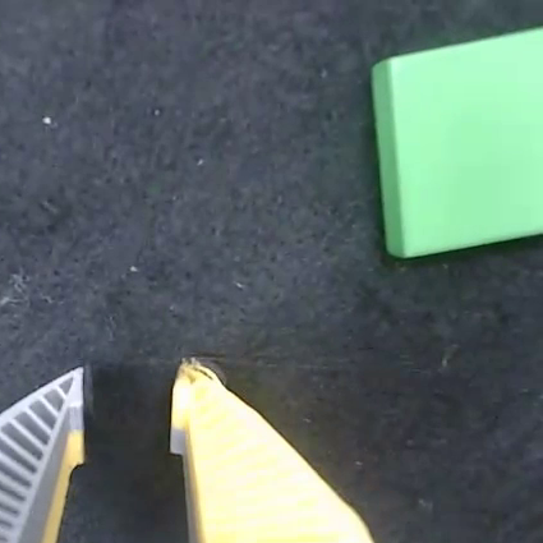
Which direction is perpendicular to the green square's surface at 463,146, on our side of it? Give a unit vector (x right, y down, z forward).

(0.22, 0.18, -0.96)

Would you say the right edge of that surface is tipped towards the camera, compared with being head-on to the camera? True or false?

False

